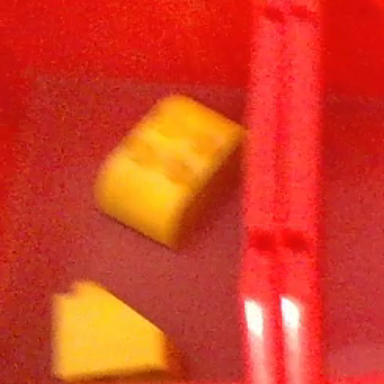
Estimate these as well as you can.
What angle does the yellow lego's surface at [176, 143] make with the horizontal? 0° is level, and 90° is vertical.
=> 3°
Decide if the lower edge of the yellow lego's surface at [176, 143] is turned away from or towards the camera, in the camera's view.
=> towards
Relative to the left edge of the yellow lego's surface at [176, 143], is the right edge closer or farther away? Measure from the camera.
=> closer
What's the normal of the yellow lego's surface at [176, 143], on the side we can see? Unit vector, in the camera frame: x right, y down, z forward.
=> x=-0.15, y=-0.43, z=-0.89
